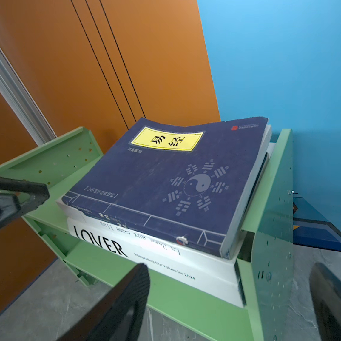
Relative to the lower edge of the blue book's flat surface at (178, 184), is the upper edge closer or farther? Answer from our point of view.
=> Farther.
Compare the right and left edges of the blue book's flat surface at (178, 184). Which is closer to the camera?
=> Right.
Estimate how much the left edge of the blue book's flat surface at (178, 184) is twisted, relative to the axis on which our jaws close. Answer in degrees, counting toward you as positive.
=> -17
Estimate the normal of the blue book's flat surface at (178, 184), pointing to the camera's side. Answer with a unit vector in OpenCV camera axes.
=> x=-0.48, y=-0.63, z=-0.61
